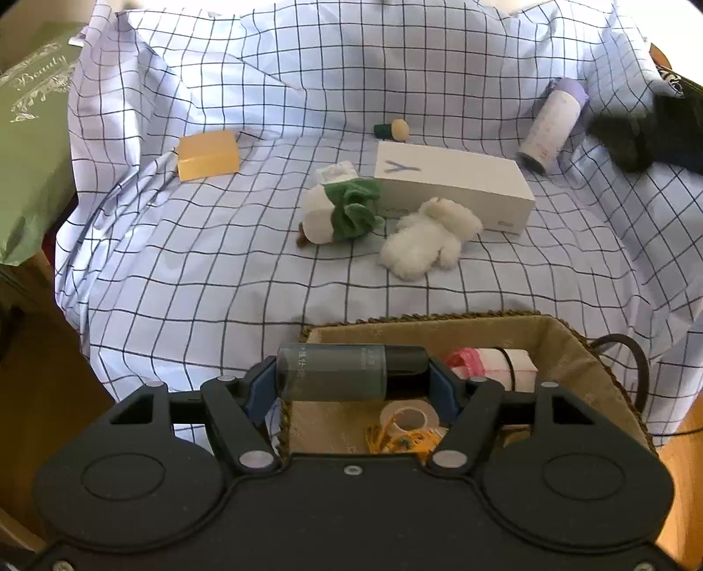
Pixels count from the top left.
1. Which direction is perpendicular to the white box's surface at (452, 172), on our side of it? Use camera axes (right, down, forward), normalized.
[0.00, -0.63, -0.78]
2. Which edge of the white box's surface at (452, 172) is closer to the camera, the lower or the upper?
lower
